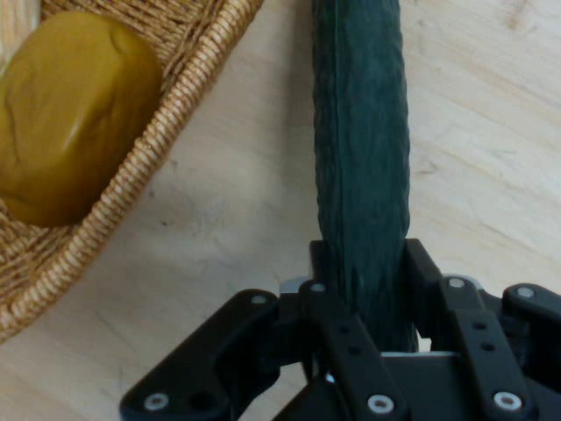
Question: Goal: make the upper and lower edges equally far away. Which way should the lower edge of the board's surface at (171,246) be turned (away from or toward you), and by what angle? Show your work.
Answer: Normal (right, down, forward): [-0.01, -0.18, -0.98]
Result: turn it 7 degrees away from me

